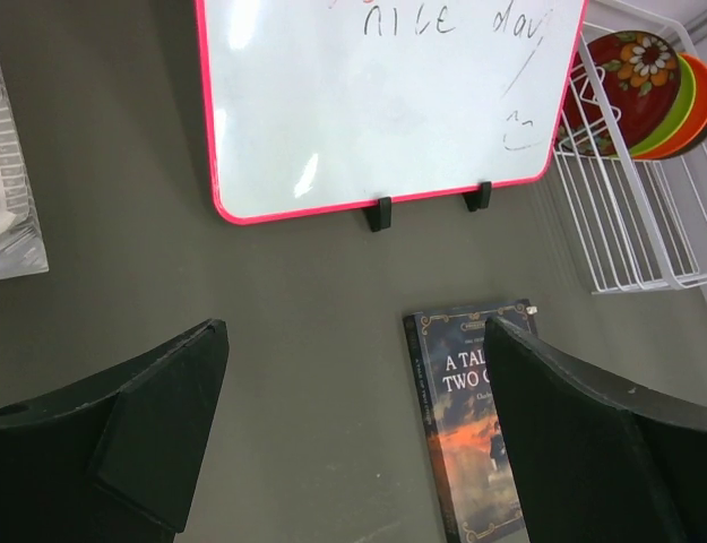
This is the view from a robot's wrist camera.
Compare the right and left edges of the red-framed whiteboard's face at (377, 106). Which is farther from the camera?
The right edge.
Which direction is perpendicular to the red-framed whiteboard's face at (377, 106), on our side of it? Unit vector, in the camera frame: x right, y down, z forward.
x=0.53, y=0.38, z=-0.76
